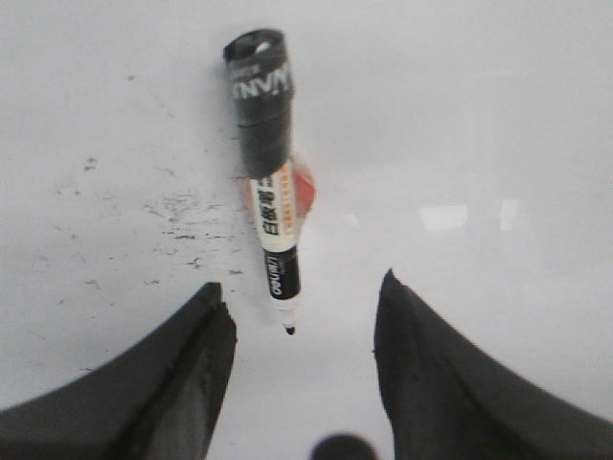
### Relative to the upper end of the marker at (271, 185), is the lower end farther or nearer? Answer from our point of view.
Farther

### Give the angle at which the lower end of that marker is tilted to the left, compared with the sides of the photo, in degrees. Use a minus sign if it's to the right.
-7

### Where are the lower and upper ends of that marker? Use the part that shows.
(290, 334) and (251, 30)

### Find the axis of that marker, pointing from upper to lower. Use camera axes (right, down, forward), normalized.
(0.06, 0.75, 0.66)

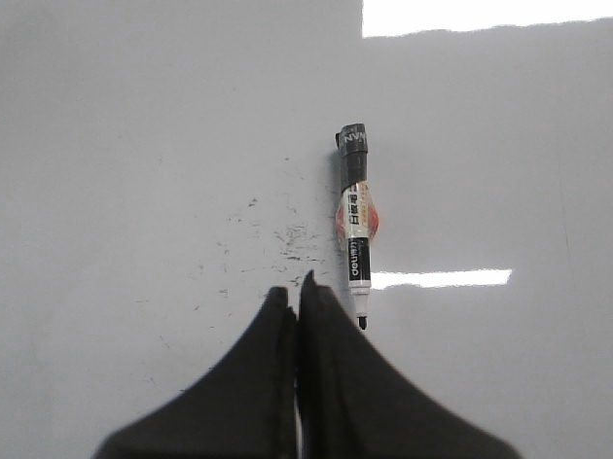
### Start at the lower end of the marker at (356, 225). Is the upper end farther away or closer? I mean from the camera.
Farther away

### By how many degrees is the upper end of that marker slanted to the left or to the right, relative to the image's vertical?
3° to the left

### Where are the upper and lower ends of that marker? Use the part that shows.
(351, 124) and (362, 329)

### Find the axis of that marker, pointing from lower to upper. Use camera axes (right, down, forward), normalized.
(-0.03, -0.99, 0.16)

